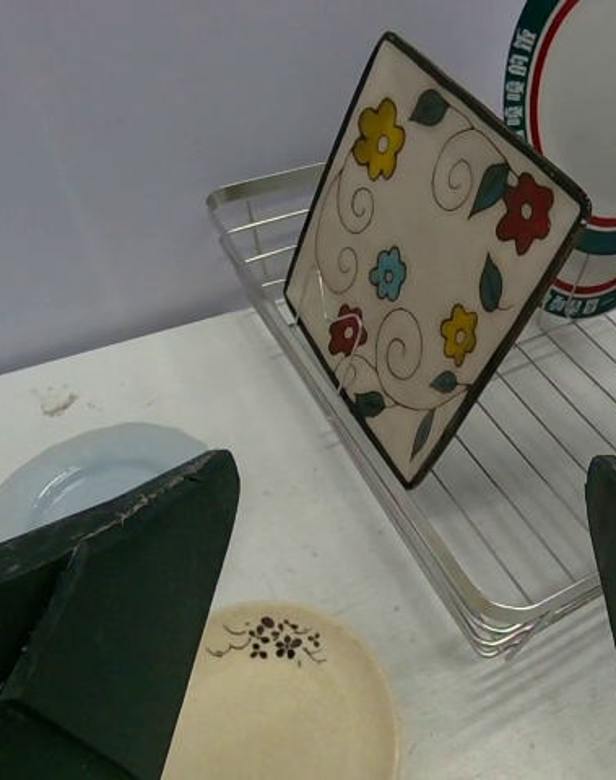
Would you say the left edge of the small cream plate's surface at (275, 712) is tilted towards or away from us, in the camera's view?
Away
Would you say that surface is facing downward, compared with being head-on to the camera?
Nope
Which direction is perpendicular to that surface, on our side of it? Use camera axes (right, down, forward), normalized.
x=-0.13, y=-0.69, z=-0.71
